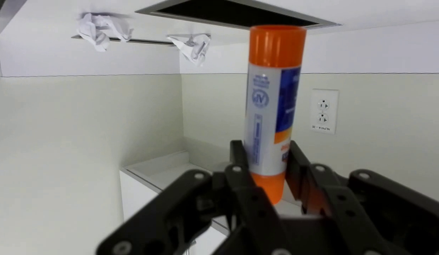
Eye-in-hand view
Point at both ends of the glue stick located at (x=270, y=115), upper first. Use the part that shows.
(x=278, y=25) and (x=263, y=202)
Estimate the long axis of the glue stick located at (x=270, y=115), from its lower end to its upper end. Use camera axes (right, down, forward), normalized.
(0.00, -0.92, -0.39)
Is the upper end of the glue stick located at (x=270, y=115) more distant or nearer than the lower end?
Nearer
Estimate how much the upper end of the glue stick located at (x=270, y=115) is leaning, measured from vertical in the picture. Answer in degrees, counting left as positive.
-5
